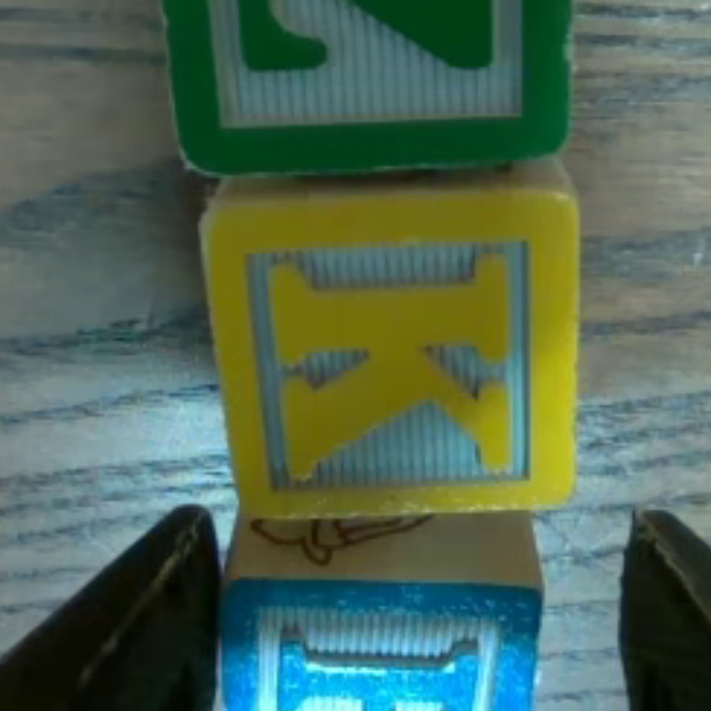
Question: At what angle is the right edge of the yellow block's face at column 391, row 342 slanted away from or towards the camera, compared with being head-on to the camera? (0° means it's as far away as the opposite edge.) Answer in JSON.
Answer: {"direction": "none", "degrees": 0}

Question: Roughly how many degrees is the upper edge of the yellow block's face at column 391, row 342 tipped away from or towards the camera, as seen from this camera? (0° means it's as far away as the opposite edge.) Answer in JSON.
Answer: {"direction": "towards", "degrees": 27}

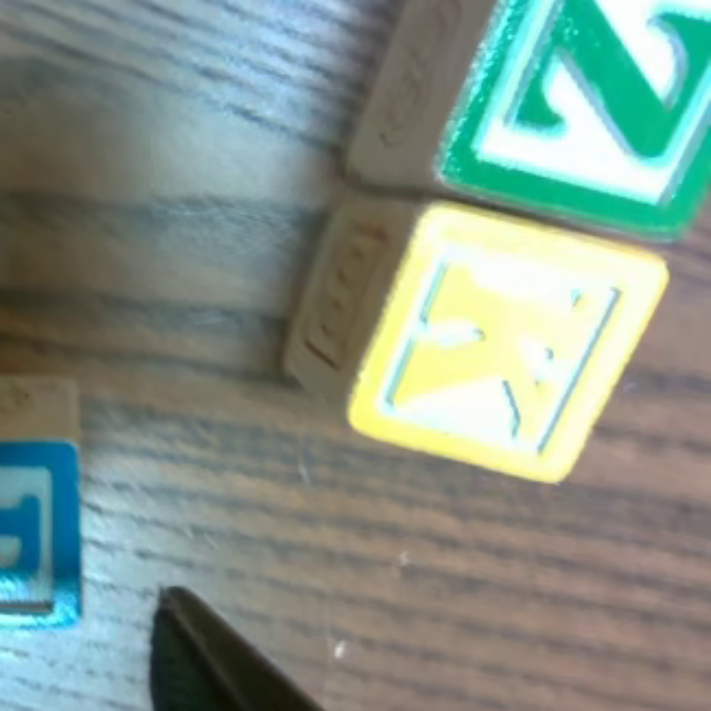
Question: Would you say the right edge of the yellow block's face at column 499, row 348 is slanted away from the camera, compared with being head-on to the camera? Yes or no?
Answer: yes

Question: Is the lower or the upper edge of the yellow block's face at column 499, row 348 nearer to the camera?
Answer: the upper edge

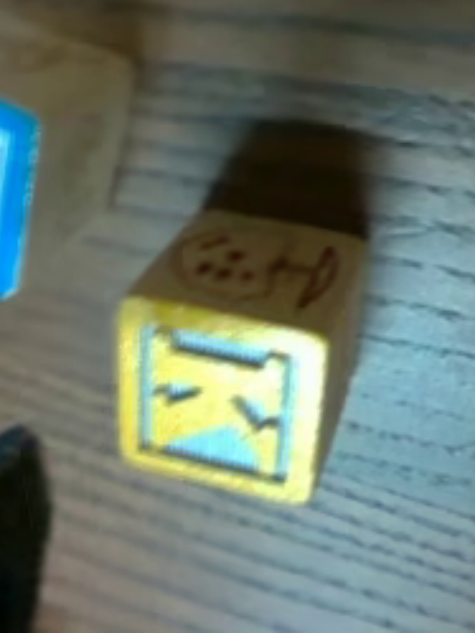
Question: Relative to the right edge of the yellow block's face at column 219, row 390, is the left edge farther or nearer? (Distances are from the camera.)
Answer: farther

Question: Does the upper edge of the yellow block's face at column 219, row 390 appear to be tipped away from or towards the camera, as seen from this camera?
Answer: towards

